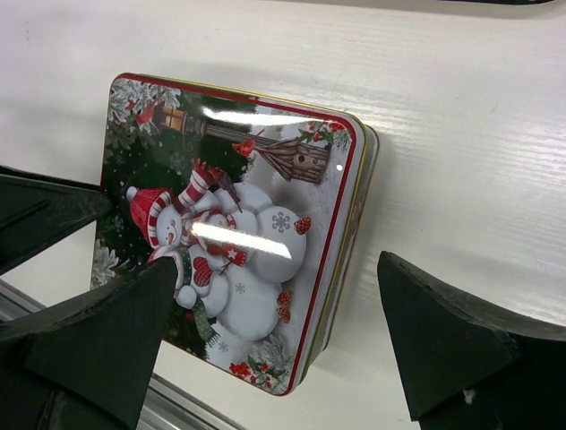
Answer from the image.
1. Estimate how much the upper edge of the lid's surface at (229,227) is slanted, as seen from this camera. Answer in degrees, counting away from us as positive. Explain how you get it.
Normal (right, down, forward): [-0.34, 0.09, -0.94]
Result: -8
